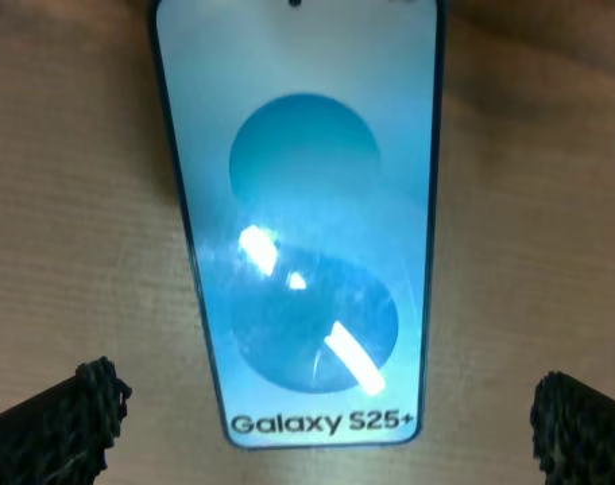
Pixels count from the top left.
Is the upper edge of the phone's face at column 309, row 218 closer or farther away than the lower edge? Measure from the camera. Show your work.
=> Normal (right, down, forward): (-0.01, 0.39, -0.92)
Result: closer
